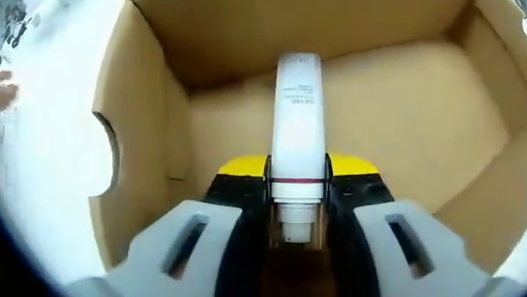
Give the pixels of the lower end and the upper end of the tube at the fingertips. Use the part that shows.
298,242 and 298,53
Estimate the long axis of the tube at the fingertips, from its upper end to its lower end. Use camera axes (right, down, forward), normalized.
x=-0.06, y=0.99, z=-0.16
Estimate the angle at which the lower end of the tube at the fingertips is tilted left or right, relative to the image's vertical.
0°
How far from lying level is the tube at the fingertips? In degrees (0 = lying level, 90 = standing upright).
4°
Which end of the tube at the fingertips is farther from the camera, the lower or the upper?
the upper end
